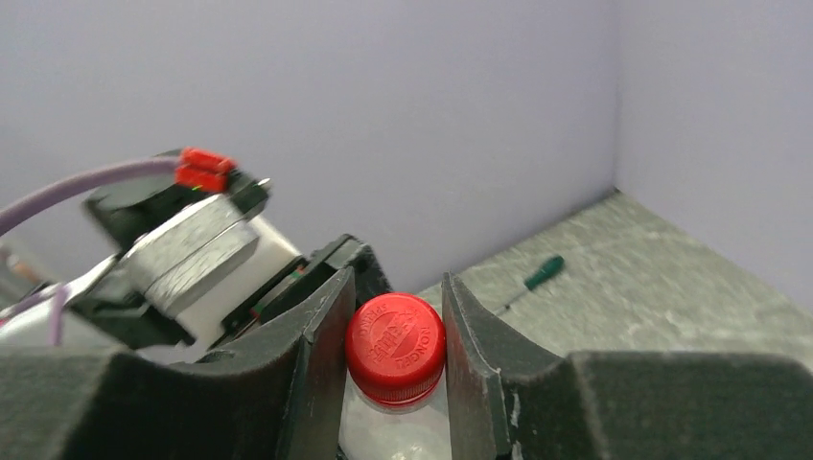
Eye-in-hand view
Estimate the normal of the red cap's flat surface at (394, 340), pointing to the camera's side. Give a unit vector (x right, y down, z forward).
[-0.11, -0.57, -0.81]

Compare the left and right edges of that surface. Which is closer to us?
the right edge

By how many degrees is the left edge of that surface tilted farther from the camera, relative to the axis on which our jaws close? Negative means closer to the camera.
5

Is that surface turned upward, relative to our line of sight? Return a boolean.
true

